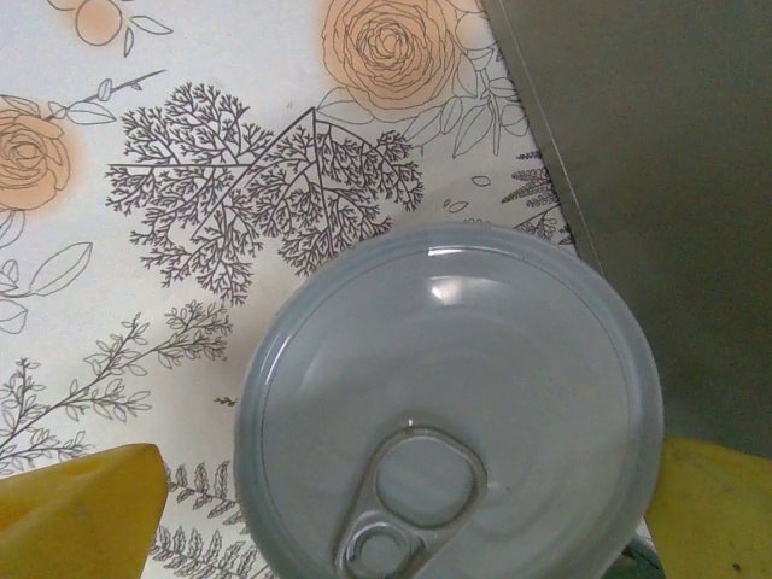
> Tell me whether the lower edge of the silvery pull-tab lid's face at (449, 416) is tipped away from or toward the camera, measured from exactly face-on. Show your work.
Normal (right, down, forward): (0.07, 0.12, -0.99)
Result: Away from the camera
